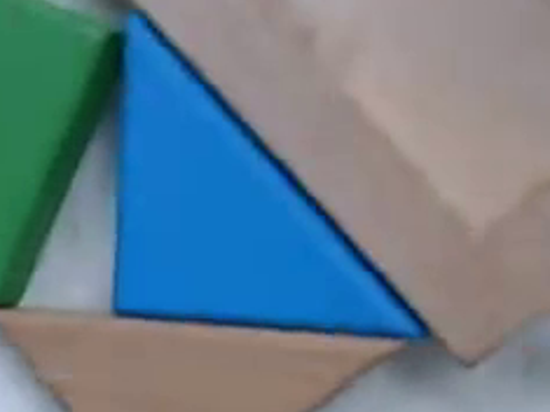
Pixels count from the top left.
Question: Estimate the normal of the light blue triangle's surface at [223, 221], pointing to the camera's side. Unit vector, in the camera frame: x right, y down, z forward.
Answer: [-0.12, -0.05, -0.99]

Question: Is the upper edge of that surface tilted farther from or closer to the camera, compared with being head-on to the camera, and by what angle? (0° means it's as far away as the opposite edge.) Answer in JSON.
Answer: {"direction": "farther", "degrees": 2}

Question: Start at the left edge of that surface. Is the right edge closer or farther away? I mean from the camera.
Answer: Closer

